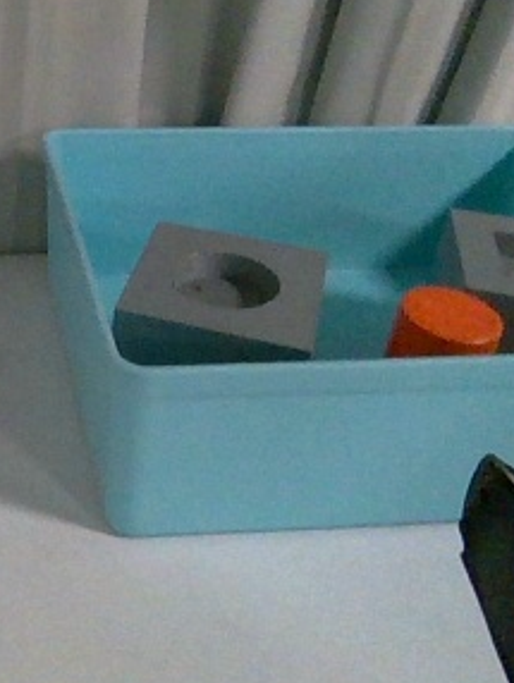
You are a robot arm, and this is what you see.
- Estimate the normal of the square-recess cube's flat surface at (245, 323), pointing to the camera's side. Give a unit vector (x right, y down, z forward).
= [0.15, -0.81, -0.57]
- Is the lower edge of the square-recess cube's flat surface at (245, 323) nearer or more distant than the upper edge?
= nearer
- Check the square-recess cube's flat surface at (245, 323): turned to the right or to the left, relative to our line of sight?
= to the right
